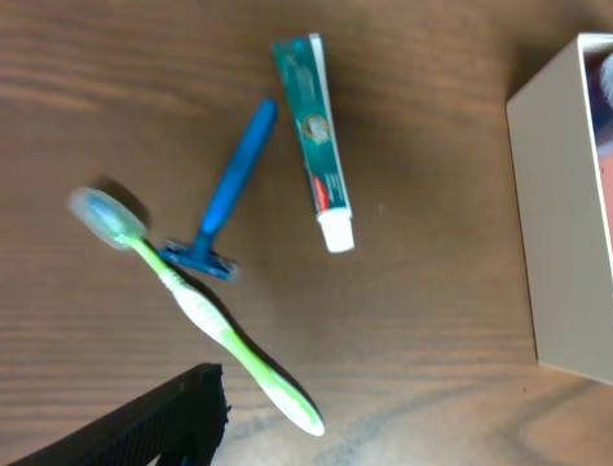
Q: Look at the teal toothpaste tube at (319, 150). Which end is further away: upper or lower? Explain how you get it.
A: Ends: lower (340, 252); upper (296, 36)
Axis, upper to lower (right, down, forward): (0.18, 0.96, -0.22)
Result: The upper end
